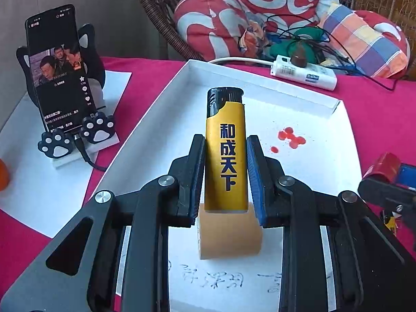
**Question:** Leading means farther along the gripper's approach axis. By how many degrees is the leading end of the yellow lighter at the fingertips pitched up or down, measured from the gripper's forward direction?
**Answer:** up by 44°

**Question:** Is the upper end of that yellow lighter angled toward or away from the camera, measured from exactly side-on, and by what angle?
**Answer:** away from the camera by 16°

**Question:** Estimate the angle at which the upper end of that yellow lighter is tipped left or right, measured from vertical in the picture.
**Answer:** left by 2°

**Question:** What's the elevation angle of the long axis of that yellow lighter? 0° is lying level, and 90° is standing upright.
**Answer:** 20°

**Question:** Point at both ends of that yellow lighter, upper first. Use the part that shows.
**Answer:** (223, 87) and (228, 213)

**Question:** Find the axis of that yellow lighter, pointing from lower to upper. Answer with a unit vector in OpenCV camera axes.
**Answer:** [-0.01, -0.97, 0.23]

